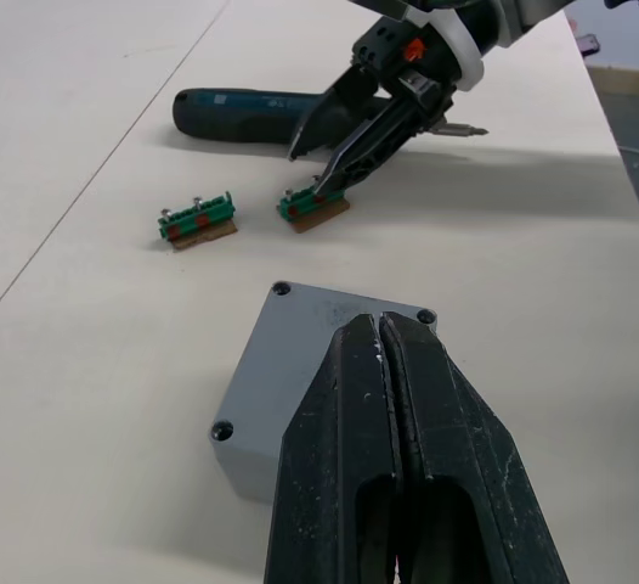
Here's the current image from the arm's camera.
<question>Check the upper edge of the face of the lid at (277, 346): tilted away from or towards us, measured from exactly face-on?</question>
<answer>away</answer>
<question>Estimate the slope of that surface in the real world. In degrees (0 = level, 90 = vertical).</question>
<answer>3°</answer>
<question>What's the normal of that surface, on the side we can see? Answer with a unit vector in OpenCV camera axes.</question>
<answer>[-0.07, -0.67, -0.74]</answer>
